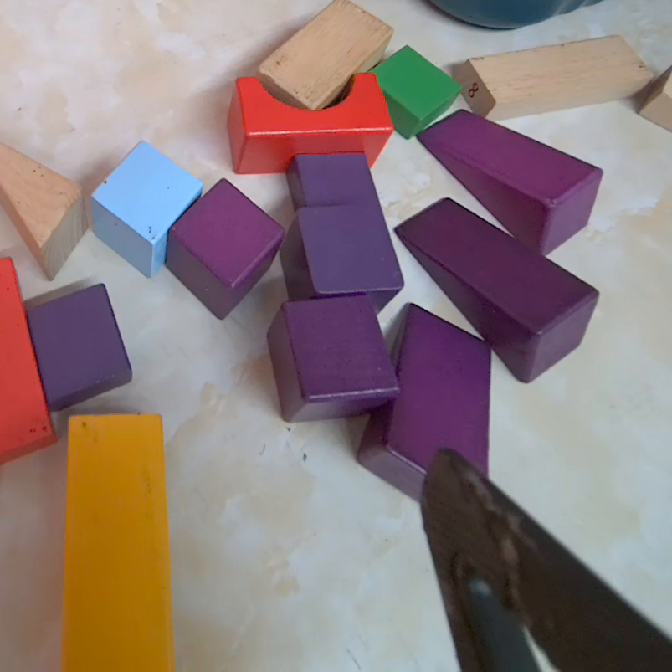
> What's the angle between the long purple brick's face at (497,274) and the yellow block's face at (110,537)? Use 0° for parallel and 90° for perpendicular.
22°
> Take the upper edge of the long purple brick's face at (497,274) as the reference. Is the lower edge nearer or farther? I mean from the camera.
nearer
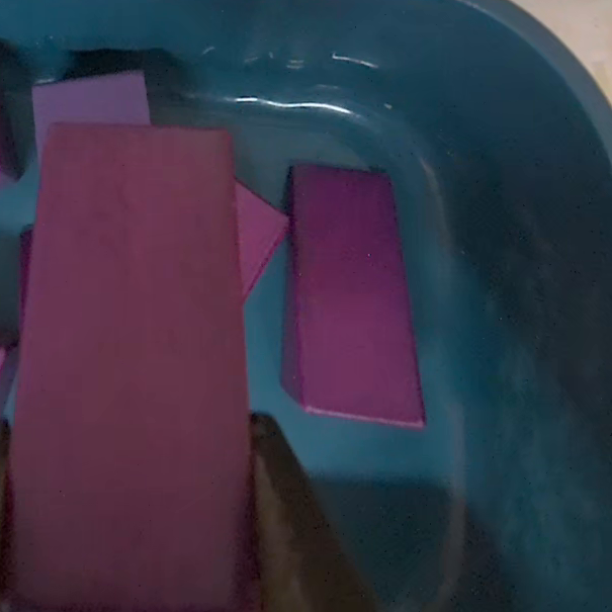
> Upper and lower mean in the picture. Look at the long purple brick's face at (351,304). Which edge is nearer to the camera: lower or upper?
the lower edge
